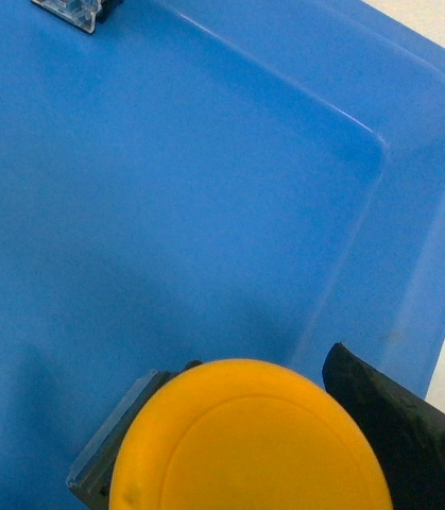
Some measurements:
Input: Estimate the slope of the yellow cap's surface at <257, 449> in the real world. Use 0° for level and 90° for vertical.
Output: 3 deg
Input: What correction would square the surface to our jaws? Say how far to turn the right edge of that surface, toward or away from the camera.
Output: turn it 6 deg toward the camera
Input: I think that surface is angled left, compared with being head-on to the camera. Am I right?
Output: no
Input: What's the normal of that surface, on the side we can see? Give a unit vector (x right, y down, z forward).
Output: (0.34, -0.33, -0.88)
